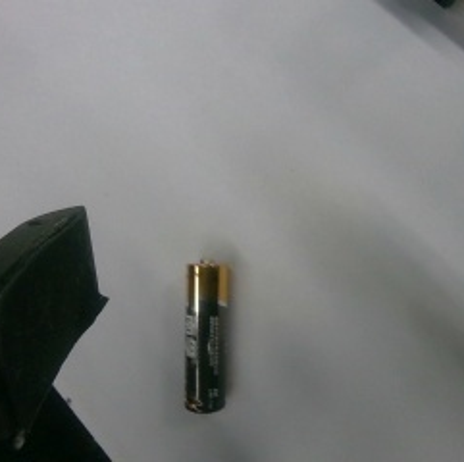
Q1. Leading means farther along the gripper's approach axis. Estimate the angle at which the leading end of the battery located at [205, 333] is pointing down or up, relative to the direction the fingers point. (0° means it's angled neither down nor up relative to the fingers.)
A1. Up by 67°

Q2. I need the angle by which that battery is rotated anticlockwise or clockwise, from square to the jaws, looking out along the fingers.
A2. Clockwise by 1°

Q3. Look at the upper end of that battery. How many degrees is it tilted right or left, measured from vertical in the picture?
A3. Right by 2°

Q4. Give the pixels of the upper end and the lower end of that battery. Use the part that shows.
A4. [207, 260] and [203, 413]

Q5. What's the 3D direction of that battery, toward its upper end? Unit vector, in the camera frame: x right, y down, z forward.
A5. (0.02, -1.00, 0.08)

